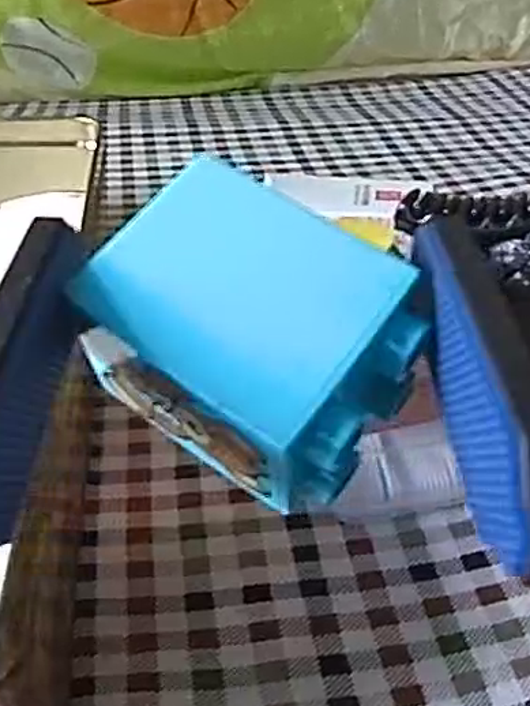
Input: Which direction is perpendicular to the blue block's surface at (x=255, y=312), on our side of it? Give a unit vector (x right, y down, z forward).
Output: (-0.06, -0.44, -0.90)
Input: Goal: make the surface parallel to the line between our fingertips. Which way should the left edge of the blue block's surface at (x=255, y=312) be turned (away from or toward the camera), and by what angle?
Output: turn it 5 deg toward the camera
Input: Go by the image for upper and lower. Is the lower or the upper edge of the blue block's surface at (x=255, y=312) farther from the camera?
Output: the upper edge
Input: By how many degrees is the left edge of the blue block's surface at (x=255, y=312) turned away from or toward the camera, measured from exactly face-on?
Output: 5 deg away from the camera
